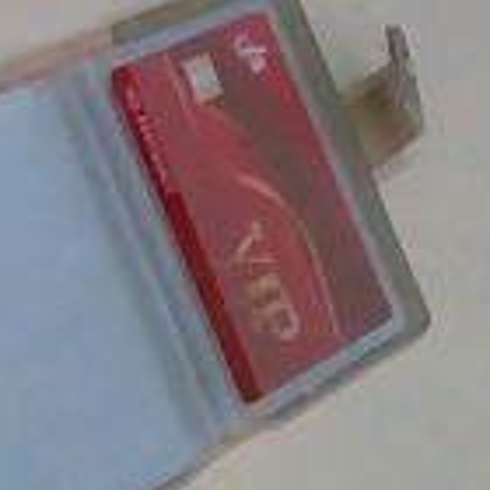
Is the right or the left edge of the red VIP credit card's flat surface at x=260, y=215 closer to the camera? The left edge
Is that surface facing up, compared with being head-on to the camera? Yep
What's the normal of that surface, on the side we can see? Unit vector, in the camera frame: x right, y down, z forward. [0.63, -0.13, -0.77]
